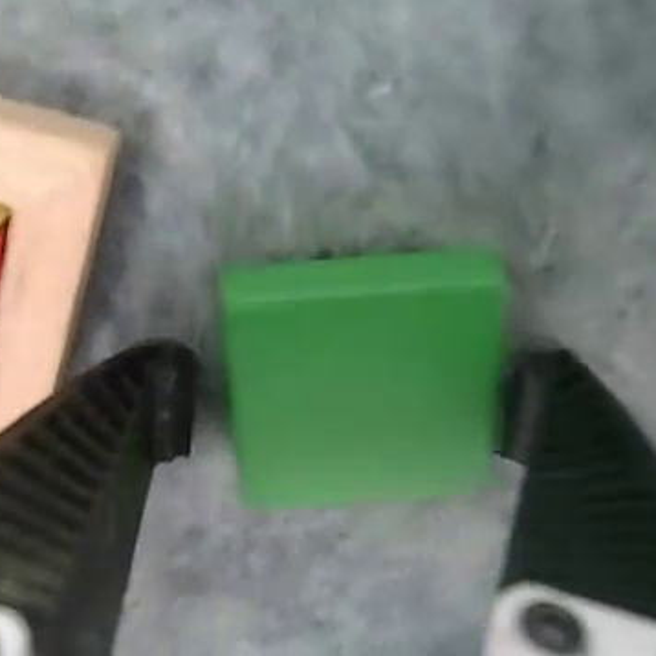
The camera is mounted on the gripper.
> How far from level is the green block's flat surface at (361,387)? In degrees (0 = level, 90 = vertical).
4°
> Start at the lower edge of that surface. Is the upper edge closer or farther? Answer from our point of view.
closer
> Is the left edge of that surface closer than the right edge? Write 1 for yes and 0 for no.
1
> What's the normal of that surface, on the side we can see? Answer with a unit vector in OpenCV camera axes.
(0.11, 0.54, -0.84)
